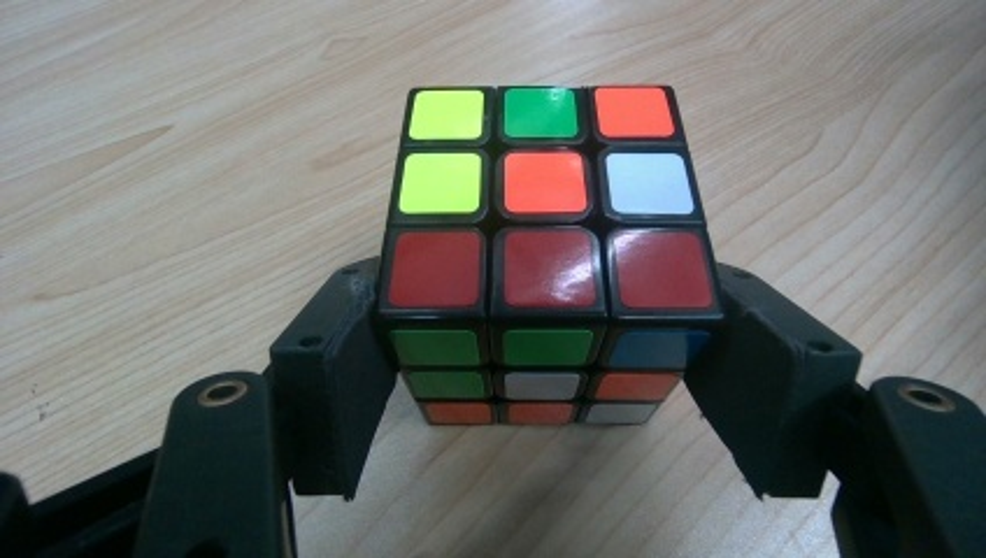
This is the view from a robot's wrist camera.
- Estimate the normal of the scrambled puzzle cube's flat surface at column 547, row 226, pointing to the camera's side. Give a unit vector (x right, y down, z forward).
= x=-0.03, y=-0.46, z=-0.89
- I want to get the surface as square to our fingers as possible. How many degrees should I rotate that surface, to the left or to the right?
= turn it right by 2°
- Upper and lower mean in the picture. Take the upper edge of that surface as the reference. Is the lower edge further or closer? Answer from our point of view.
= closer
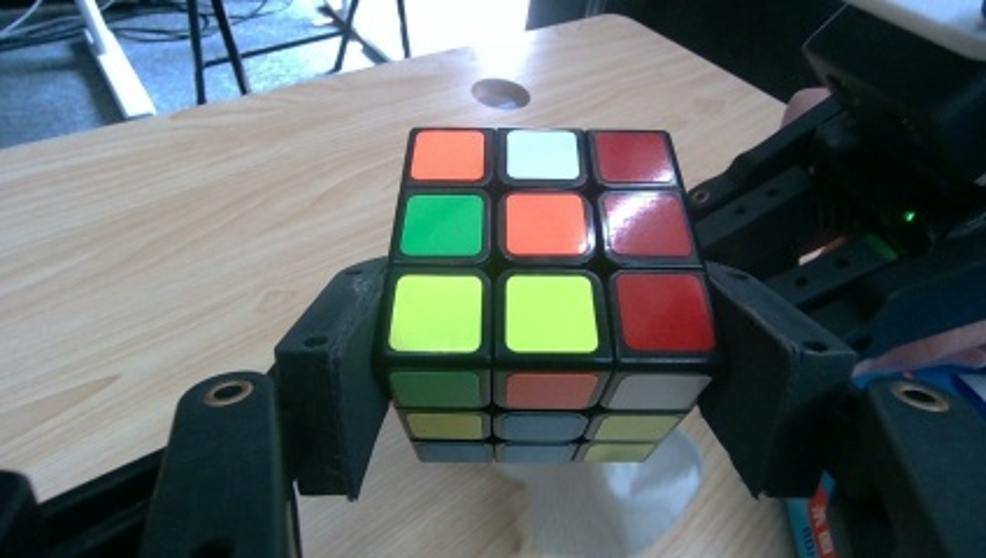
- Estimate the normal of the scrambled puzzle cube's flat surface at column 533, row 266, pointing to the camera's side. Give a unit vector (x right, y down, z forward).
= x=0.02, y=-0.55, z=-0.84
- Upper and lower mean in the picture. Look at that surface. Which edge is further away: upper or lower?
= upper
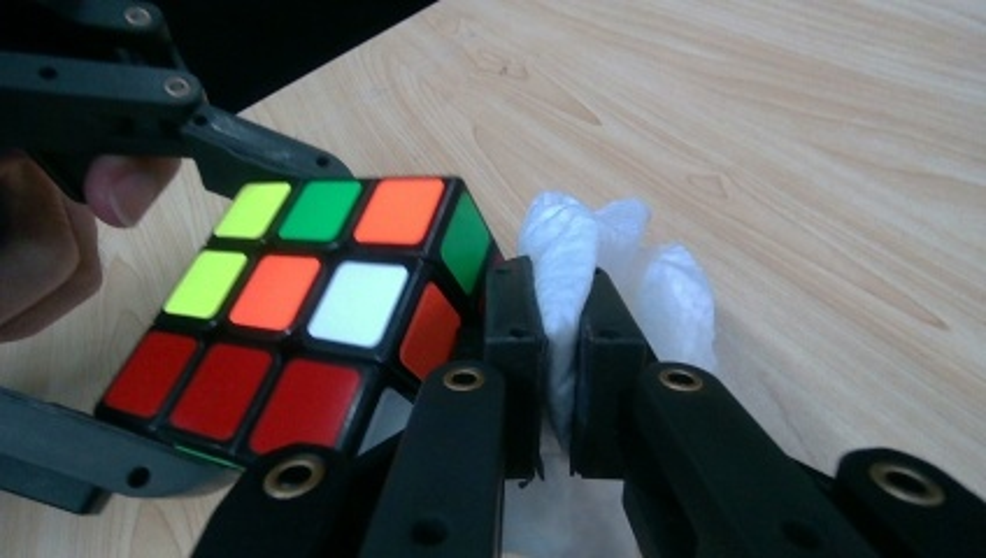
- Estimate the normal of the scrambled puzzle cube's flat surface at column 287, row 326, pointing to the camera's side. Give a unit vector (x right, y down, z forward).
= x=-0.32, y=-0.51, z=-0.80
